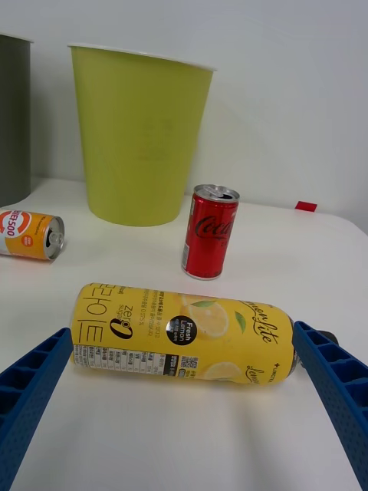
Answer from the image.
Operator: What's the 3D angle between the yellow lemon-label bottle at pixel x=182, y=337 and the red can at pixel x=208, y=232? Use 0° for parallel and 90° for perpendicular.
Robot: 89 degrees
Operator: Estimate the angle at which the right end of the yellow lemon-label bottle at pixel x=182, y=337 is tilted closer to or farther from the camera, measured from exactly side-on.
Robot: 5 degrees farther from the camera
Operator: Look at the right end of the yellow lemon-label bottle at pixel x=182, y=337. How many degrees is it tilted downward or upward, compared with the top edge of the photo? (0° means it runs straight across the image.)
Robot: 6 degrees downward
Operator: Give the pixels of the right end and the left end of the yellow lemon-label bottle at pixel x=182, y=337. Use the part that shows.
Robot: x=295, y=349 and x=71, y=324
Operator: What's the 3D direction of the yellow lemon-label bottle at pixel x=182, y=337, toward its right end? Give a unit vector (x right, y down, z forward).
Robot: (0.99, 0.13, 0.05)
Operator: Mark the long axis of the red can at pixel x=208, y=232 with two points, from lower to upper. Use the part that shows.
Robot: x=198, y=278 and x=218, y=185
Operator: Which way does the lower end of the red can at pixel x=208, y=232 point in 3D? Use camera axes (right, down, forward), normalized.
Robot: (-0.15, 0.86, 0.48)
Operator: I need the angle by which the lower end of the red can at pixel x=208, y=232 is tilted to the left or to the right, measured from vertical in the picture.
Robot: 12 degrees to the left
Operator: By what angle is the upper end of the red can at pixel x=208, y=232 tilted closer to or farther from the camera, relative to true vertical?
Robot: 0 degrees
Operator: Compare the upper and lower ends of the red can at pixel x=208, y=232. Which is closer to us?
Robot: the upper end
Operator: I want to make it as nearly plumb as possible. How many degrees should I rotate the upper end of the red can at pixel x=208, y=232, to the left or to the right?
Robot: 0 degrees
